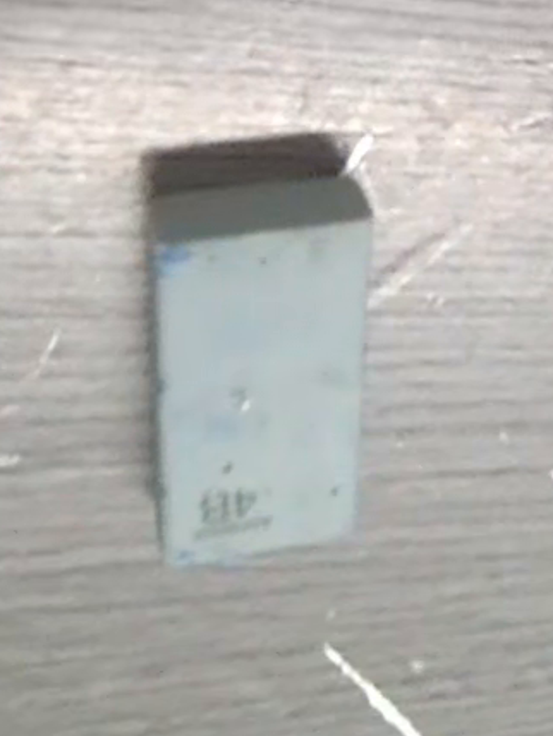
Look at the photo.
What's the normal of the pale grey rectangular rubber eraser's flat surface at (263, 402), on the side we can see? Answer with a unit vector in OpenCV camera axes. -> [0.26, 0.57, -0.78]
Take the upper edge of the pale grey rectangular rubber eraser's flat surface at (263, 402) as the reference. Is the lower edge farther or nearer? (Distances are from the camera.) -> Farther.
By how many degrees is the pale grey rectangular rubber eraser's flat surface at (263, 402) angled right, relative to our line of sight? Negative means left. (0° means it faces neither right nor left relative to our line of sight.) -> 18
